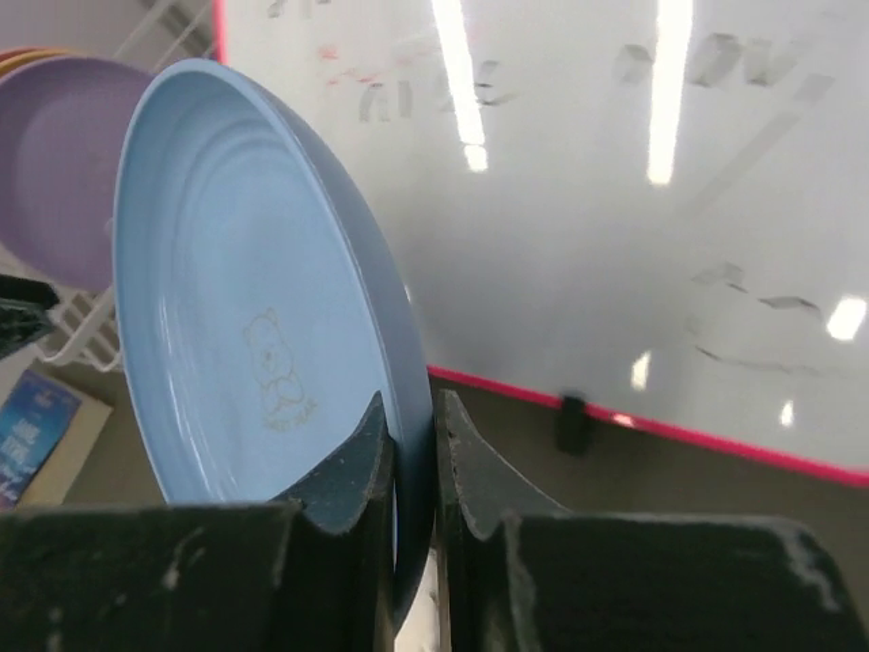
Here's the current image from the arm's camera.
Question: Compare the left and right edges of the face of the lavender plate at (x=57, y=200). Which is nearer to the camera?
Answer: The left edge.

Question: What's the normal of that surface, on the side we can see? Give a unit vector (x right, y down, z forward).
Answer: [0.70, 0.27, -0.66]

